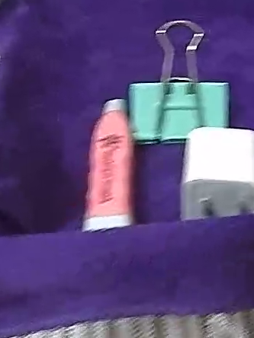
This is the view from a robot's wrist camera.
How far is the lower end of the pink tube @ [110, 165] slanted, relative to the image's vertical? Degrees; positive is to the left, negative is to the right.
2
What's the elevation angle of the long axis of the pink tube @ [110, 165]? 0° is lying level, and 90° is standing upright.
1°
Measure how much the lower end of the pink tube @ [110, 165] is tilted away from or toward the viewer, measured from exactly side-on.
49° toward
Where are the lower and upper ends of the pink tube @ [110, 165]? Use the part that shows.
[109, 231] and [113, 99]
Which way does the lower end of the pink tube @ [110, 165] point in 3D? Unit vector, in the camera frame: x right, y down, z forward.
x=0.01, y=0.68, z=-0.73
